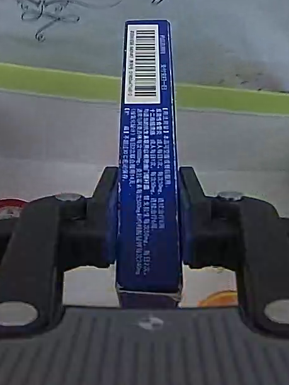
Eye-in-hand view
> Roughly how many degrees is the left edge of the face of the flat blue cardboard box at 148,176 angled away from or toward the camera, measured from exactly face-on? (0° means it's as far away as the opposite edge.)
6 degrees away from the camera.
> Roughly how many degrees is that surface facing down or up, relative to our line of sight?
29 degrees up.
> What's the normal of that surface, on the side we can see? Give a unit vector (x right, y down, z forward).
[-0.10, -0.45, -0.89]
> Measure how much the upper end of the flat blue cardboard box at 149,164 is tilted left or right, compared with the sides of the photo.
0 degrees.
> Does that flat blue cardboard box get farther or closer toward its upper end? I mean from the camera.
Farther.
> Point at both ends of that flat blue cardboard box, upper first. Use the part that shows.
149,20 and 150,306
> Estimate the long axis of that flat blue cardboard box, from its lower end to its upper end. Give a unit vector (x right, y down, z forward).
[0.00, -0.89, 0.45]
